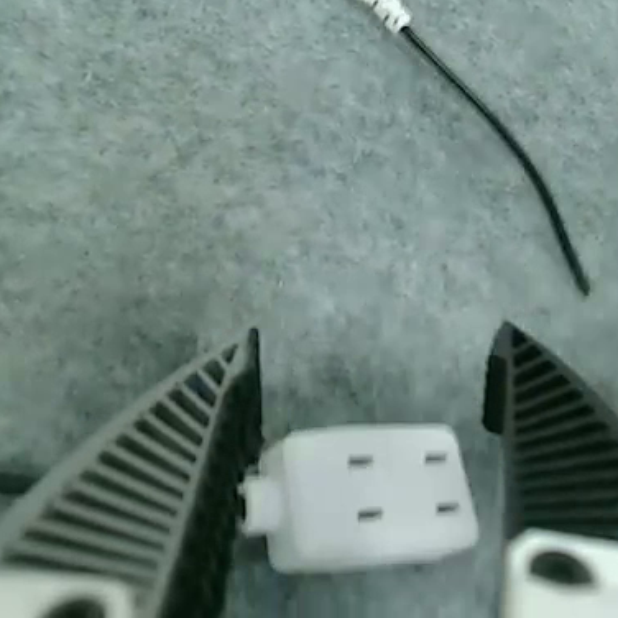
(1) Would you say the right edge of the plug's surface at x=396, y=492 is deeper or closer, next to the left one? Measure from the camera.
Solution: Deeper
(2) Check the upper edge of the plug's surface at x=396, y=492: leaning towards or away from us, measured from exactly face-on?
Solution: Away
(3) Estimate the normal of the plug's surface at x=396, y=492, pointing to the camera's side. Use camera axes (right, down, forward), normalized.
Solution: (0.44, -0.43, -0.79)
